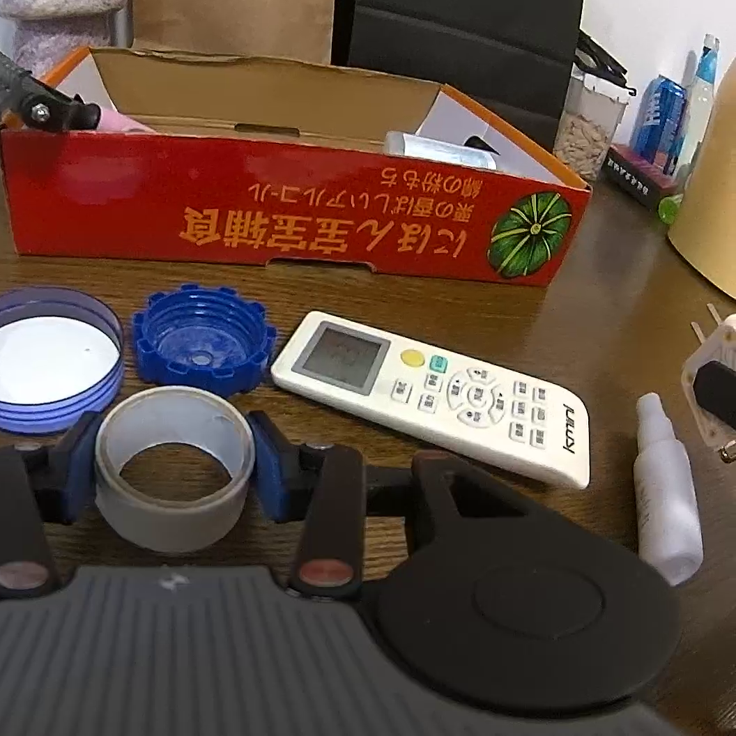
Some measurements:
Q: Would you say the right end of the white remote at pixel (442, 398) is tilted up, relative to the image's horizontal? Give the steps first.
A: Ends: right (599, 453); left (281, 341)
Result: No.
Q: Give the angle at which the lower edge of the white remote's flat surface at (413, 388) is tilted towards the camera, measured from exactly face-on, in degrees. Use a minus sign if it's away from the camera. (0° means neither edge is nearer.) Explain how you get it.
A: Normal (right, down, forward): [0.17, -0.74, -0.65]
Result: 47
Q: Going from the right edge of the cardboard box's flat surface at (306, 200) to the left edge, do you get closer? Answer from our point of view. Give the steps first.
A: Normal (right, down, forward): [0.24, 0.75, -0.62]
Result: Yes.
